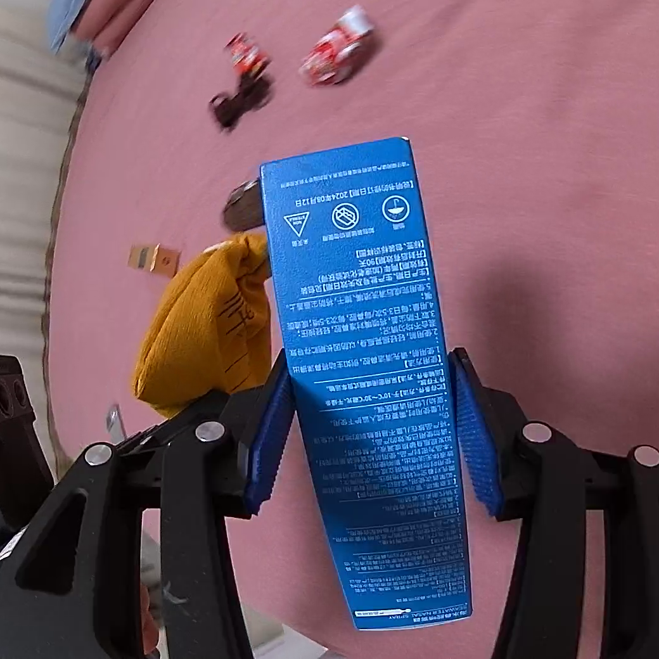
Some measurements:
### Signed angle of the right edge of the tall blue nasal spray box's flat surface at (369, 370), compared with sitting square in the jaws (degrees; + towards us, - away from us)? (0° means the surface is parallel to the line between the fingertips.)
2

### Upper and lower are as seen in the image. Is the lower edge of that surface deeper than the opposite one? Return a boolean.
true

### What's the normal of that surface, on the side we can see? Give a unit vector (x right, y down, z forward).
x=-0.13, y=0.11, z=-0.98

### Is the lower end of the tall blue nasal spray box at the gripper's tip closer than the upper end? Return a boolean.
false

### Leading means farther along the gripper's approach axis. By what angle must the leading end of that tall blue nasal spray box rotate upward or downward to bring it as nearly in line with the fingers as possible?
turn it 71° down

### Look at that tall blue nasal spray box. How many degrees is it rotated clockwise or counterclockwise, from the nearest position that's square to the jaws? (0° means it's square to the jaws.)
8° CCW

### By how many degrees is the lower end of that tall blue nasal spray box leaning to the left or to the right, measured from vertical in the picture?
8° right

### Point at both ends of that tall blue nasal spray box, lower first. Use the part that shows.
(409, 628) and (342, 144)

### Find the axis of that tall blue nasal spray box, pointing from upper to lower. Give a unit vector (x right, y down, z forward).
x=0.13, y=0.99, z=0.09

